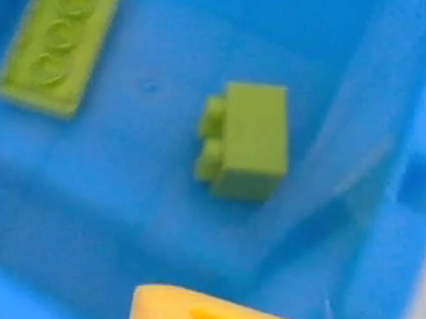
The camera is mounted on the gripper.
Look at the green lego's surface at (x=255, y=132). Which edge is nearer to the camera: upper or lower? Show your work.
Normal (right, down, forward): [0.17, -0.22, -0.96]
Result: lower
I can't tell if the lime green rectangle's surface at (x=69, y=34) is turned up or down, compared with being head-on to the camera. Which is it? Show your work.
Normal (right, down, forward): [0.21, -0.28, -0.94]
Result: up
